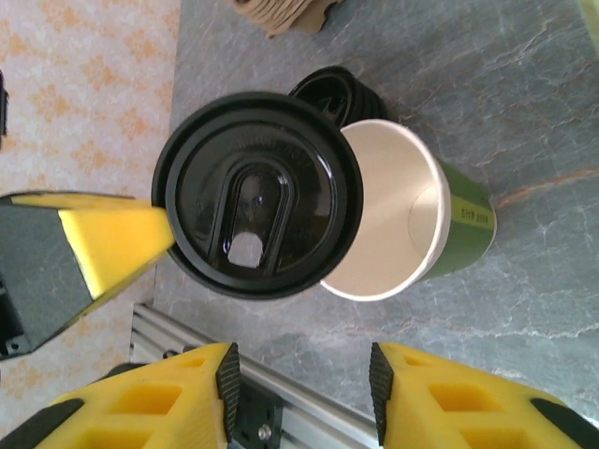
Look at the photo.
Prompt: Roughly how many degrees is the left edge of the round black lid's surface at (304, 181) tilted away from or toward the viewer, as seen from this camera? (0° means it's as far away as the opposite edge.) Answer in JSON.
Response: {"direction": "away", "degrees": 4}

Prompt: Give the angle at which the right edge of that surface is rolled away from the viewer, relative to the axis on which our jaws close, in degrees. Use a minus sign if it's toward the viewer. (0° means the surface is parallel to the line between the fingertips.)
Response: -5

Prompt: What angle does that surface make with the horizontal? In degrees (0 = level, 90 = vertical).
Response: 43 degrees

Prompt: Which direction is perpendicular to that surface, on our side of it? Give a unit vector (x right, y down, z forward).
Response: x=-0.09, y=0.16, z=-0.98

